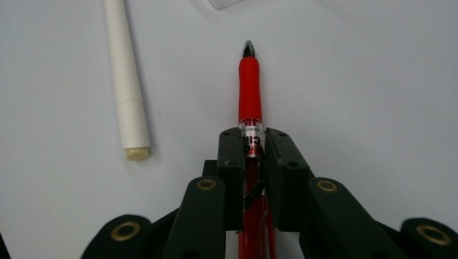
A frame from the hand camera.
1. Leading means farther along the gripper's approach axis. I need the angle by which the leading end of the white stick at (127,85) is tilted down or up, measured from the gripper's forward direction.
44 degrees up
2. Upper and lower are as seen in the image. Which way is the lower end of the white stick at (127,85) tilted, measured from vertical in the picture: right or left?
right
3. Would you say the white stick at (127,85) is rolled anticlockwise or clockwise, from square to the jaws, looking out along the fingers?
anticlockwise
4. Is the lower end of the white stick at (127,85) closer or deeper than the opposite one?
closer
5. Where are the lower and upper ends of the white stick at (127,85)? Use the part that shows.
(138,160) and (114,0)
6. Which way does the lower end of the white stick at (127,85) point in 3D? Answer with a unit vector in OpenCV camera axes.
[0.31, 0.84, -0.44]
